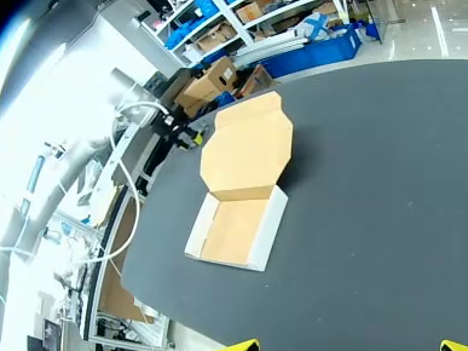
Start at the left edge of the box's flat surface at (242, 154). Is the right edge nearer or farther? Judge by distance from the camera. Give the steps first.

Normal (right, down, forward): (-0.74, -0.12, -0.66)
Result: nearer

